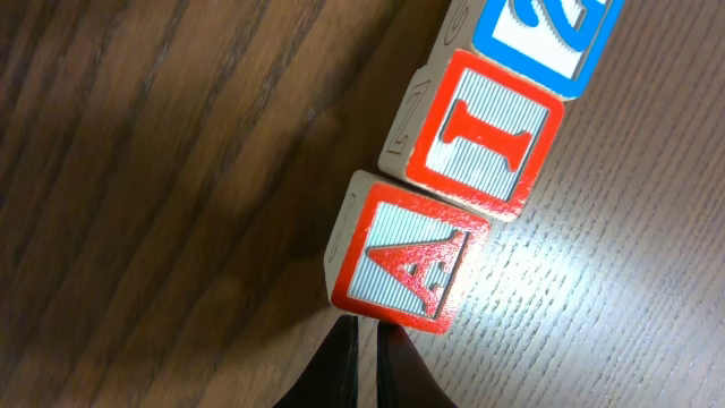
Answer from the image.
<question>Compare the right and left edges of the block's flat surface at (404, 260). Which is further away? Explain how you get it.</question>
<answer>Normal (right, down, forward): x=0.13, y=0.13, z=-0.98
Result: Right</answer>
